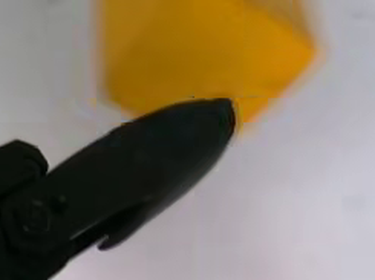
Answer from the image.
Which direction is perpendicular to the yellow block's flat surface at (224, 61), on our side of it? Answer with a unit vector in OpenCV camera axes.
[0.11, 0.66, -0.74]
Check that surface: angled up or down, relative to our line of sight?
down
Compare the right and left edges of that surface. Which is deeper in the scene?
right
